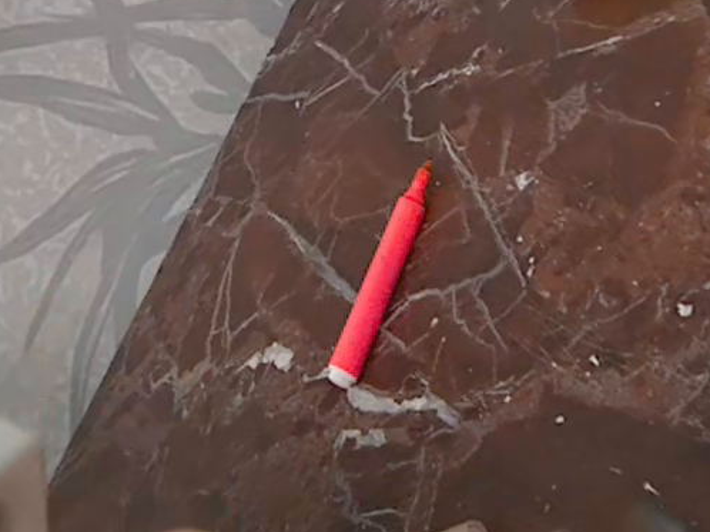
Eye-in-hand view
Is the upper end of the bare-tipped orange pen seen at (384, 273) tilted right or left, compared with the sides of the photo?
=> Right
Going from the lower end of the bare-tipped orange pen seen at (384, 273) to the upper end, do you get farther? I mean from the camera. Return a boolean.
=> True
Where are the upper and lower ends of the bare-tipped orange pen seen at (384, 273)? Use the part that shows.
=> (427, 166) and (338, 386)
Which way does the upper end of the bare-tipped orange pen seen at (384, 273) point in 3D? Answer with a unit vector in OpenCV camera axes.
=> x=0.41, y=-0.88, z=0.24
